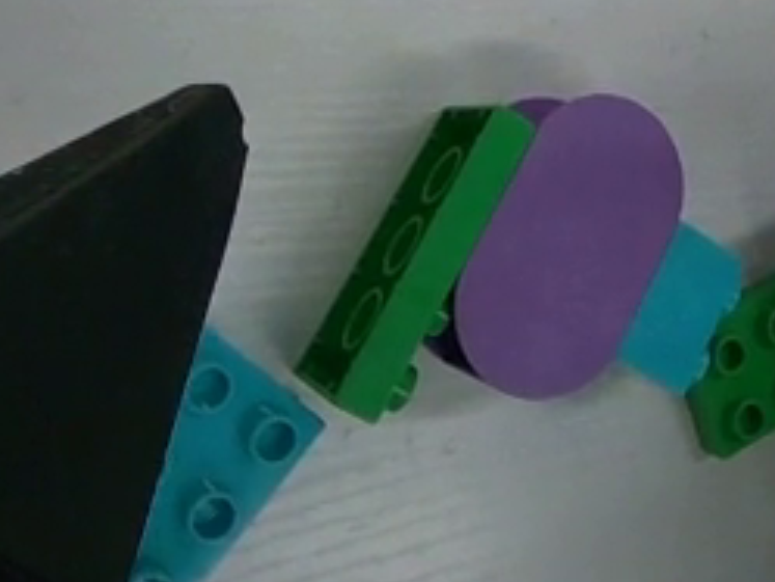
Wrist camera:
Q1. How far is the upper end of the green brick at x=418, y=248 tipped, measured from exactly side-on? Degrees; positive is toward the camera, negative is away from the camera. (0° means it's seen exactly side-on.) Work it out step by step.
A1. Ends: upper x=495, y=101; lower x=335, y=405
Axis, lower to upper (right, down, forward): x=0.46, y=-0.89, z=0.06
Result: -6

